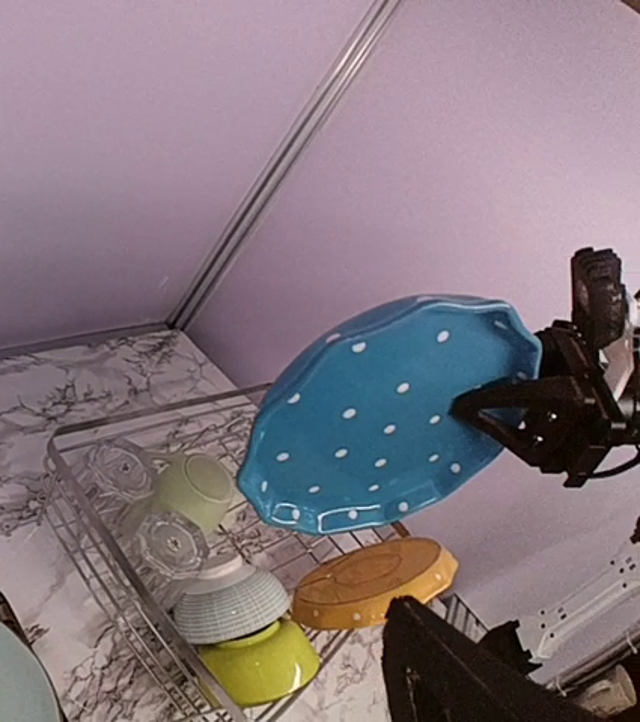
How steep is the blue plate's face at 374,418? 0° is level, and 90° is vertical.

88°

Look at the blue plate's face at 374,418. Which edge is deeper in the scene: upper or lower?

the lower edge

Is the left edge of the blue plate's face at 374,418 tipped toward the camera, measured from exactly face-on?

yes

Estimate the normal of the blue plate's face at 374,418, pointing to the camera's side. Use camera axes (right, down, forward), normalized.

[0.30, 0.62, -0.72]

